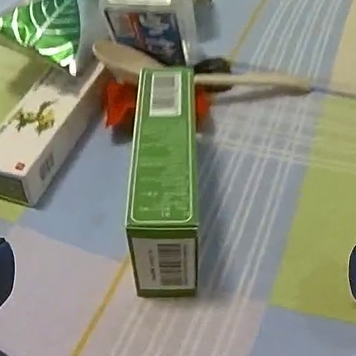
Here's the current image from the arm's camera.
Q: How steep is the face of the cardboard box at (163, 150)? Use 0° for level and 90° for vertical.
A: 3°
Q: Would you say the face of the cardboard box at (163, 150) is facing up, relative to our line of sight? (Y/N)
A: Y
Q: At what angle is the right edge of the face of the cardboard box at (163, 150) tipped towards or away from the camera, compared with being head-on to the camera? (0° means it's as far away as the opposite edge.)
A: Towards by 6°
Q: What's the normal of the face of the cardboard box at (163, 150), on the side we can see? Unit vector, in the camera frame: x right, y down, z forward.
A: [-0.05, -0.69, -0.73]
